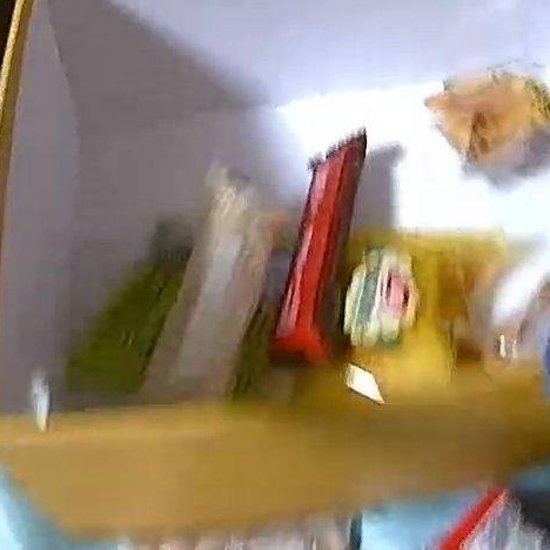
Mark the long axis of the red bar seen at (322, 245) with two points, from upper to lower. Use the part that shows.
(343, 128) and (299, 362)
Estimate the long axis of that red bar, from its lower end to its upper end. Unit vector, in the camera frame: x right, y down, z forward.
x=0.18, y=-0.77, z=0.61
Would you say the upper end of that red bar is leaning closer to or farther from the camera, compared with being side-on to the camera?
Farther from the camera.
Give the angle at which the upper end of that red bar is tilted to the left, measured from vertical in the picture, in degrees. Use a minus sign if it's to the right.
-11
